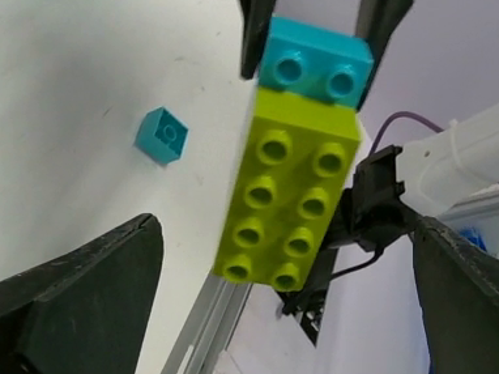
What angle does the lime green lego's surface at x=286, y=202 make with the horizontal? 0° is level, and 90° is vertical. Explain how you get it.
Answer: Normal (right, down, forward): [-0.07, 0.56, -0.83]
Up: [0.79, -0.24, -0.56]
Result: 74 degrees
